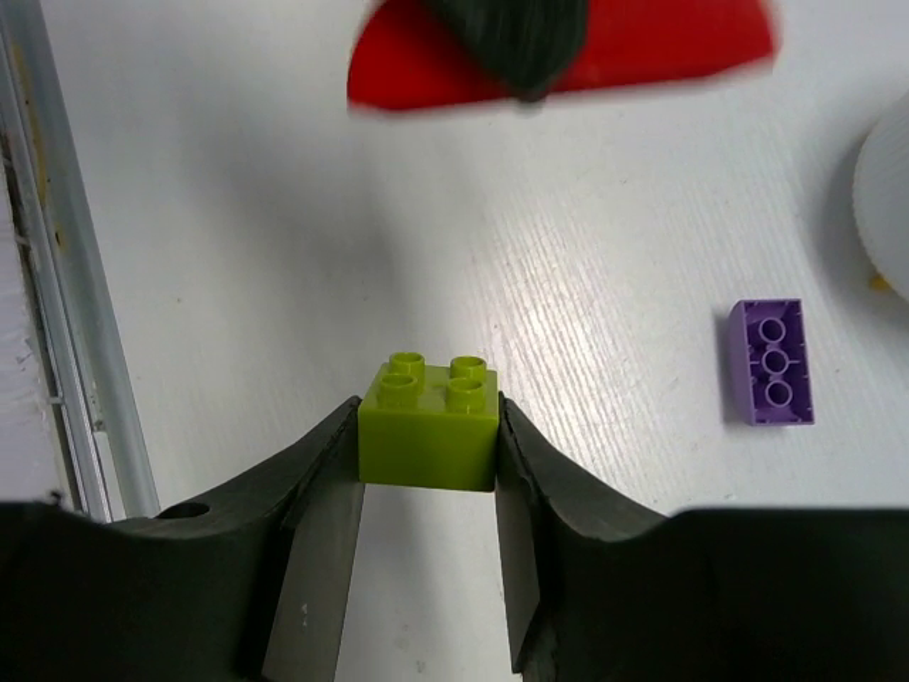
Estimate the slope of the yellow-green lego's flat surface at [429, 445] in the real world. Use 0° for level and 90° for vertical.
26 deg.
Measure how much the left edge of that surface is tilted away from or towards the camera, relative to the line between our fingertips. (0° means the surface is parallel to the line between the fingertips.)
4 deg away.
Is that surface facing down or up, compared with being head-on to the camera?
Down.
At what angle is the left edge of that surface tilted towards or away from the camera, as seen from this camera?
7 deg away.
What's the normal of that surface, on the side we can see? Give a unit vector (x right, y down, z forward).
x=-0.07, y=0.28, z=-0.96
